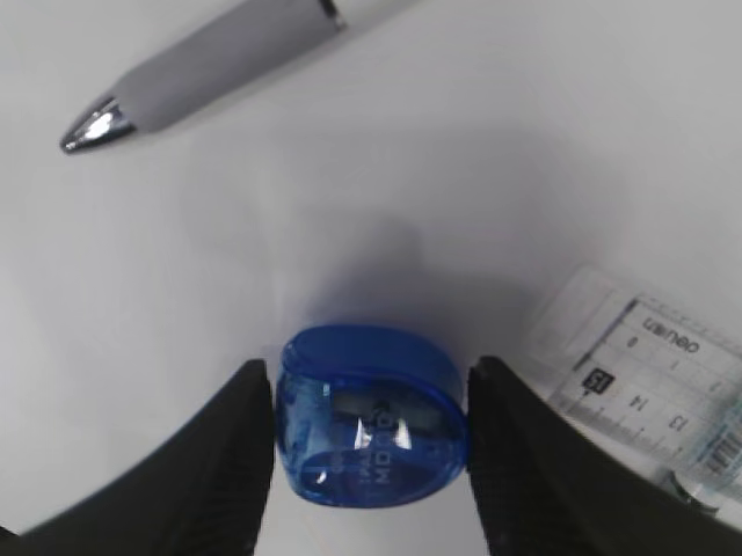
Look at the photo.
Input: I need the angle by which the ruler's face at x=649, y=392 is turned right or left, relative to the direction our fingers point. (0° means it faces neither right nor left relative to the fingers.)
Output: 3° left
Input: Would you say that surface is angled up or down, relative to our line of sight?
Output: down
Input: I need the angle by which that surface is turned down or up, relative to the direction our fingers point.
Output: 1° up
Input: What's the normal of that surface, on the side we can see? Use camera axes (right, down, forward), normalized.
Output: (-0.03, 0.43, -0.90)
